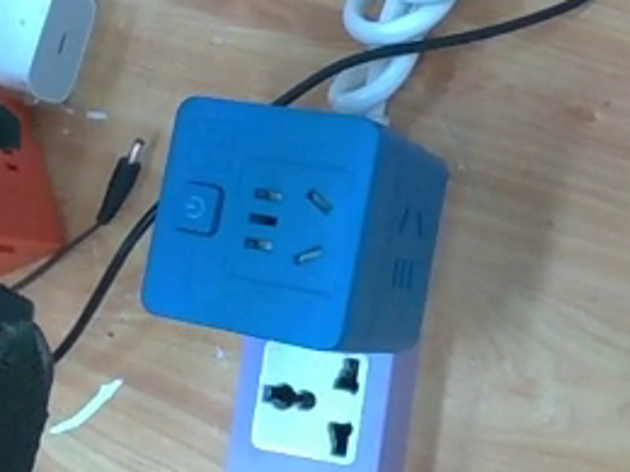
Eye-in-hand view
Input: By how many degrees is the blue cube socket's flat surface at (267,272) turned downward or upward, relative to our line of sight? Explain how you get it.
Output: Normal (right, down, forward): x=-0.39, y=-0.10, z=-0.91
Result: upward by 4 deg
